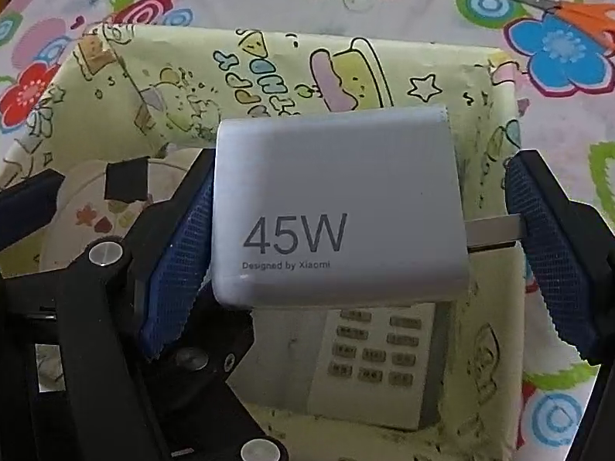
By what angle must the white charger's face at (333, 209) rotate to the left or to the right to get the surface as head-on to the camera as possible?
Turn it 7° to the right.
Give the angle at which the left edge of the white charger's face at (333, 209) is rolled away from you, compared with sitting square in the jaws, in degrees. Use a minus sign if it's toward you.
3
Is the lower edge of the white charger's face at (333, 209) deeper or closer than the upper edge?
Closer.
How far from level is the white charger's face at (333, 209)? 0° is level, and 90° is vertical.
12°.
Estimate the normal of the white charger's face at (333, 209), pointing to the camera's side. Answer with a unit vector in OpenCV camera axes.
(-0.17, -0.21, -0.96)
